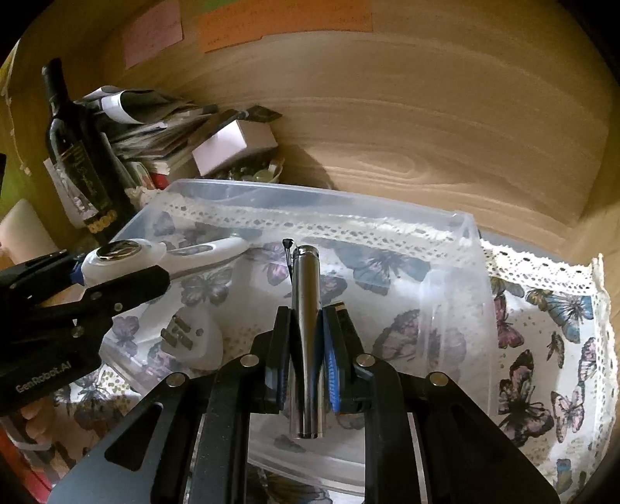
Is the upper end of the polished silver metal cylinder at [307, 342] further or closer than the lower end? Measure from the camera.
further

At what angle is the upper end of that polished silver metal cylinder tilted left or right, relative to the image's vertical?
1 deg left

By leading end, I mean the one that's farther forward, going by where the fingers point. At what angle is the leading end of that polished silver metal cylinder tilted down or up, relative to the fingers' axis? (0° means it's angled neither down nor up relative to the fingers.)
36 deg up

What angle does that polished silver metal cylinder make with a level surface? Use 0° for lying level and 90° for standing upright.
4 deg

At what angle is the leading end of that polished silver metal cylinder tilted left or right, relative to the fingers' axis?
1 deg left

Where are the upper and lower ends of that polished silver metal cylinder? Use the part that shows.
[304, 245] and [309, 438]

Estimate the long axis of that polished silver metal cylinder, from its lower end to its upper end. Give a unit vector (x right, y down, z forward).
[-0.03, -0.77, 0.64]

